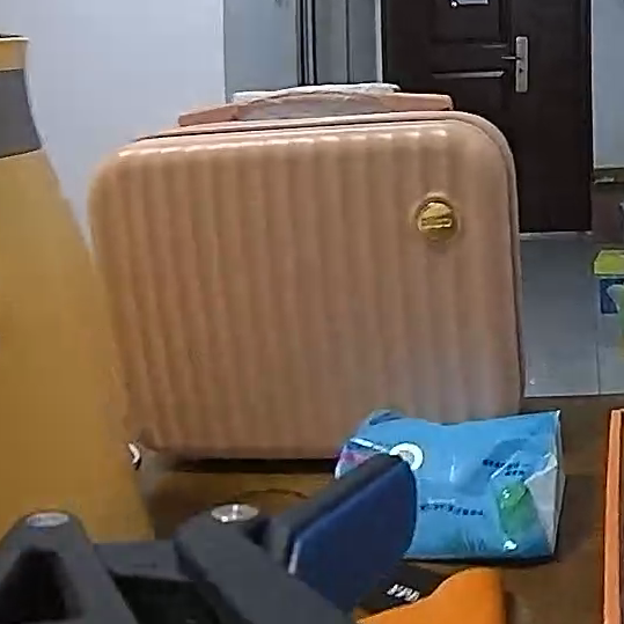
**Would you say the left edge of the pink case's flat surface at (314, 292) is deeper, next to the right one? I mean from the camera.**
yes

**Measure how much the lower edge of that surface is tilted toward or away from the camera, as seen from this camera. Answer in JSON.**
{"direction": "away", "degrees": 15}

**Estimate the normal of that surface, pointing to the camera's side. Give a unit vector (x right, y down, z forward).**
[-0.24, 0.28, -0.93]

